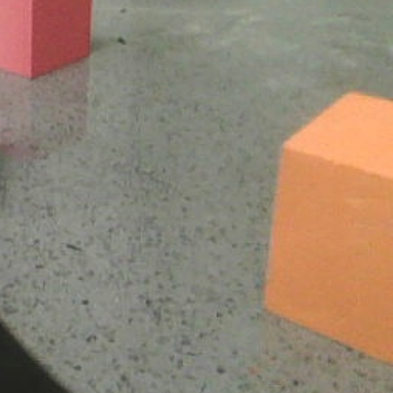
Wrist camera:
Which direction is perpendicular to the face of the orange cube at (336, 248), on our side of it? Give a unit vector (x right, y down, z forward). [-0.47, 0.35, -0.81]
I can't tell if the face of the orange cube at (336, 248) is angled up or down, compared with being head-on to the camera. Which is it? Down.
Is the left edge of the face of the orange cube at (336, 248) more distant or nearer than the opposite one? More distant.
